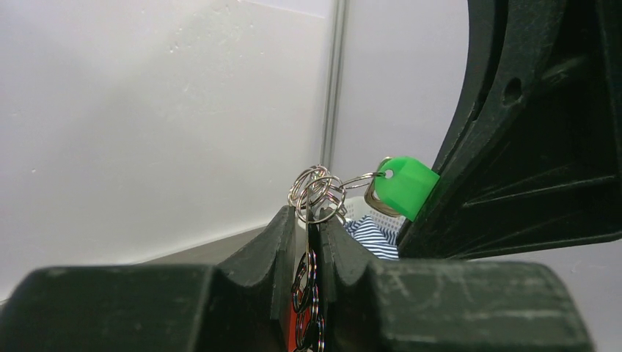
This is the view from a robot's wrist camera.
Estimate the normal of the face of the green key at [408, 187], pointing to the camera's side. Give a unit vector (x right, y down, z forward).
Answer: (0.05, 0.23, -0.97)
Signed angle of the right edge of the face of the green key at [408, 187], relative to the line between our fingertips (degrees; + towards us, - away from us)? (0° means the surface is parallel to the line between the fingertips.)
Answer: -3
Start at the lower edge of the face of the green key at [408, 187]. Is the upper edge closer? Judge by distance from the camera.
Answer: yep
